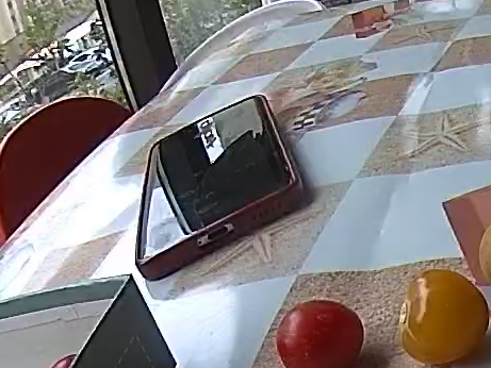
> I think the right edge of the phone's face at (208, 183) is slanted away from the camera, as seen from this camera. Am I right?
No.
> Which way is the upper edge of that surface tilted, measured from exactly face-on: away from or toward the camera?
Away from the camera.
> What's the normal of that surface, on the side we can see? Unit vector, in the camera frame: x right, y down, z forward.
x=-0.36, y=-0.85, z=-0.37
